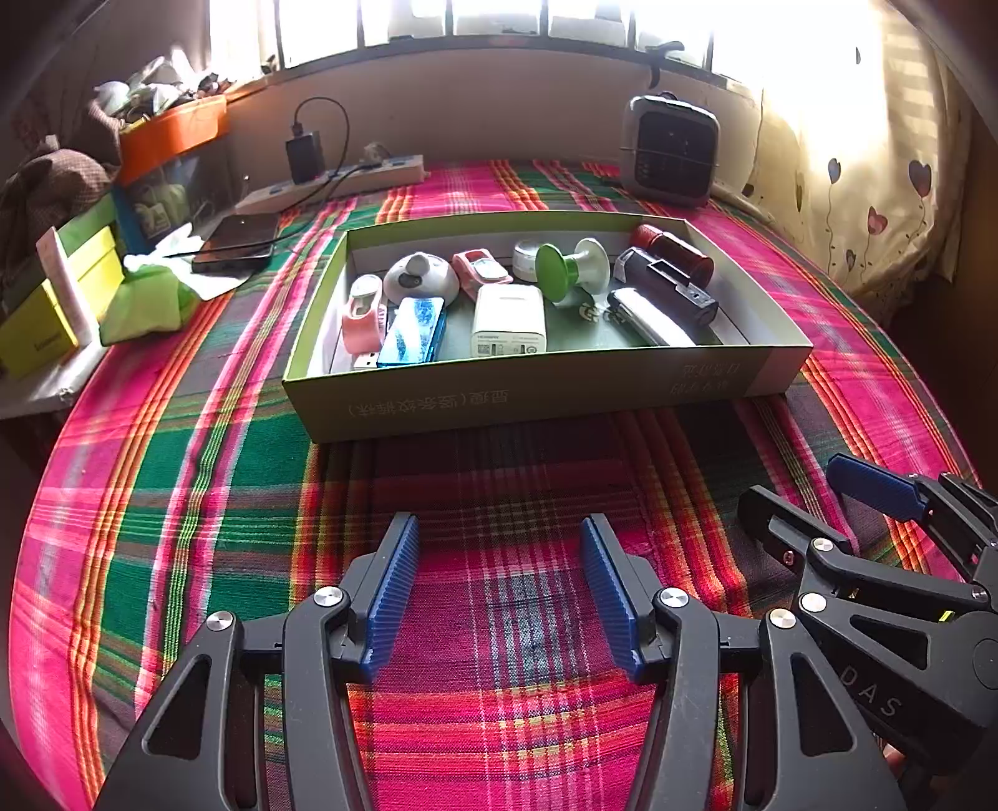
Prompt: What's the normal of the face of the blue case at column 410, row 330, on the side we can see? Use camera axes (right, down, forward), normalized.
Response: x=0.02, y=-0.66, z=-0.75

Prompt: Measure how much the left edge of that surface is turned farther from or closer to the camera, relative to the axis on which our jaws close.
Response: 0°

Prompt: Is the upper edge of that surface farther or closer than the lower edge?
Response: farther

